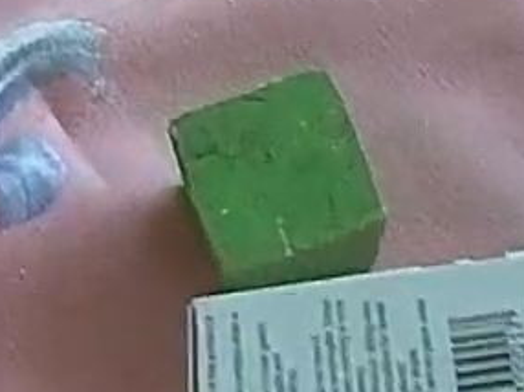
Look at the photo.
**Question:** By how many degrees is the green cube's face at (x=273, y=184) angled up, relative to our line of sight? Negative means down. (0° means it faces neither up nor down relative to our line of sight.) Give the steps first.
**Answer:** Normal (right, down, forward): x=-0.04, y=-0.33, z=-0.94
Result: 20

